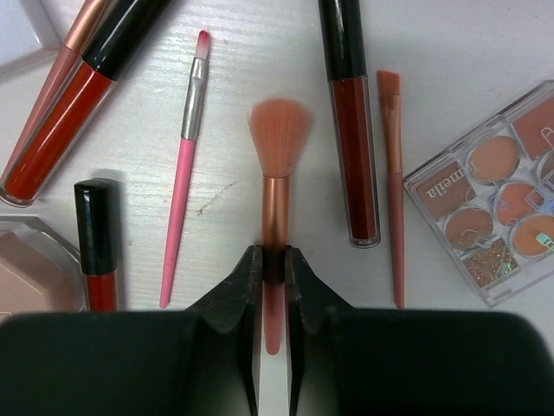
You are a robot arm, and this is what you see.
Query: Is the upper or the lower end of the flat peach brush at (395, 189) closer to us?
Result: Upper.
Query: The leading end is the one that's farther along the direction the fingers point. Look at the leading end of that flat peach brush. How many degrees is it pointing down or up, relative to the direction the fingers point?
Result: Up by 62 degrees.
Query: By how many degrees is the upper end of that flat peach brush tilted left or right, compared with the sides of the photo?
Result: Left by 3 degrees.
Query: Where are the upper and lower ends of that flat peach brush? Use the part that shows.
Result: (388, 69) and (400, 308)
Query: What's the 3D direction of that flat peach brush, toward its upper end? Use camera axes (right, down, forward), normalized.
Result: [-0.17, -0.92, -0.36]
